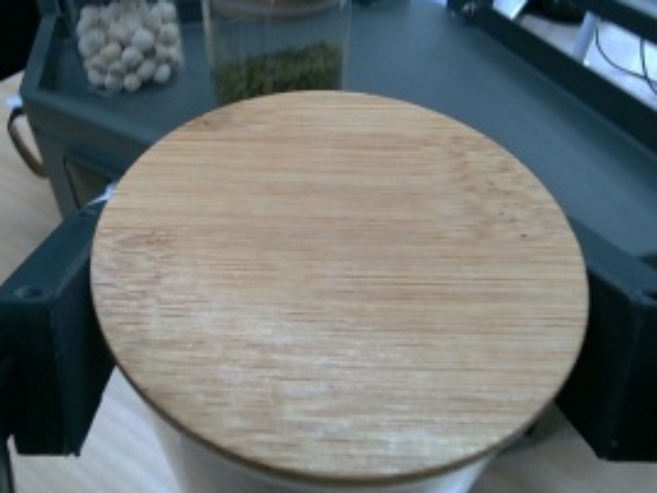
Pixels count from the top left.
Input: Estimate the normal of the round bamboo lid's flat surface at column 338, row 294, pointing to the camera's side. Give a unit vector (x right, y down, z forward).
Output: [0.09, -0.63, -0.77]
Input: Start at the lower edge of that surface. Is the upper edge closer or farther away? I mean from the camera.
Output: farther away
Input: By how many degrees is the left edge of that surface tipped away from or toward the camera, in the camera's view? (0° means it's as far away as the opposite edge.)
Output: toward by 7 degrees
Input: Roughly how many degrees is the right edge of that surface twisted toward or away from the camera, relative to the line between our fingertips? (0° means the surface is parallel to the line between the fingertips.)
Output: toward by 1 degree
